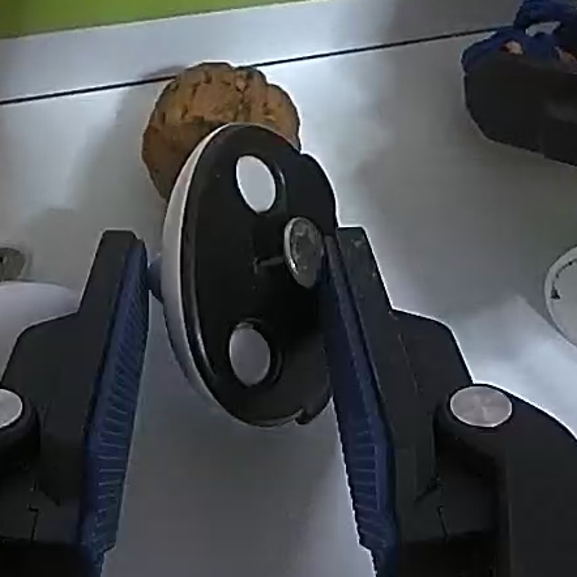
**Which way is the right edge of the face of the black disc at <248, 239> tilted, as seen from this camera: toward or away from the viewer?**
away

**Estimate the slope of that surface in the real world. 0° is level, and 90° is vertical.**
28°

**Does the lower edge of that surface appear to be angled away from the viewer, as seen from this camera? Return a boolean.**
false

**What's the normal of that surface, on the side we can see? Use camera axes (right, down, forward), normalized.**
x=0.66, y=-0.28, z=-0.70

